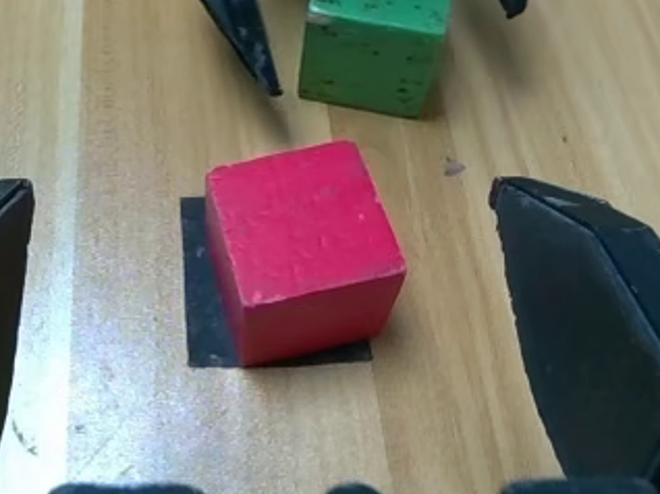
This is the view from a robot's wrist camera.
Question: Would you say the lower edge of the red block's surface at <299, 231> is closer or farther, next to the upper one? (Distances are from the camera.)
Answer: Closer

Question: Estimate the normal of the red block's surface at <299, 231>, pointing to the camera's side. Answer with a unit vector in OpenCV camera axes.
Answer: [0.14, -0.43, -0.89]

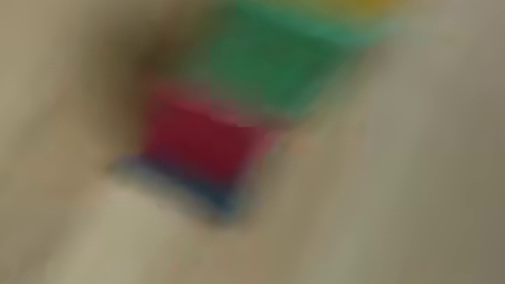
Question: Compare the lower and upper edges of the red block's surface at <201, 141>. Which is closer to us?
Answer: Upper

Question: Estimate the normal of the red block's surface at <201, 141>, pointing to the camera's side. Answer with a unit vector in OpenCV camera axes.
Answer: [-0.16, 0.80, -0.58]

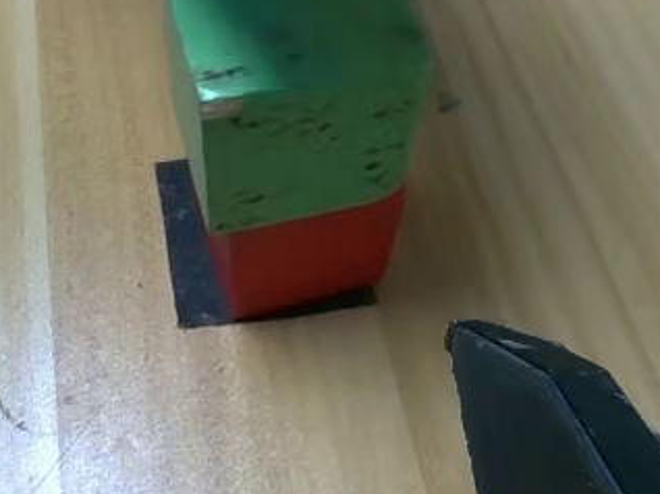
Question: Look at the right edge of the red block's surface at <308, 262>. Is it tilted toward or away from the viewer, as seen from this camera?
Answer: Away

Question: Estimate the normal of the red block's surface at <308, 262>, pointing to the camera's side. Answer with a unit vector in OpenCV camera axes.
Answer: [0.34, 0.78, -0.52]

